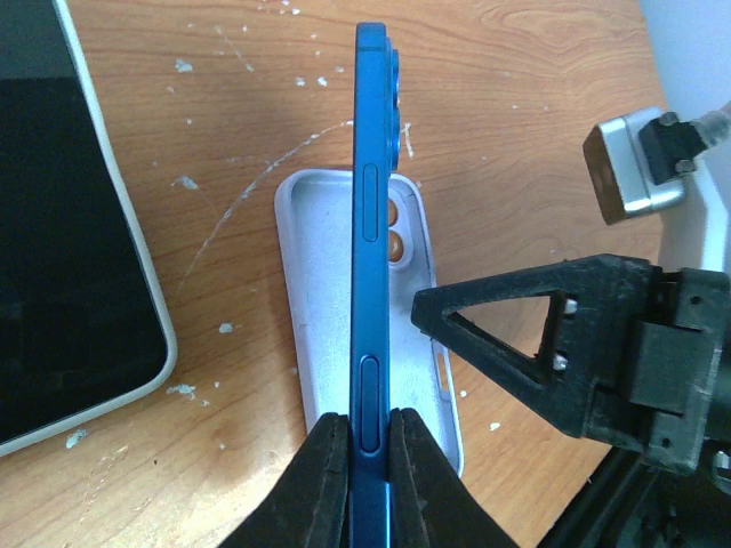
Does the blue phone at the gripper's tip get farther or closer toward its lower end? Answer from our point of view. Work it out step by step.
Ends: lower <366, 547>; upper <374, 23>
Axis, upper to lower (right, down, forward): x=-0.02, y=0.96, z=-0.27
Result: Closer

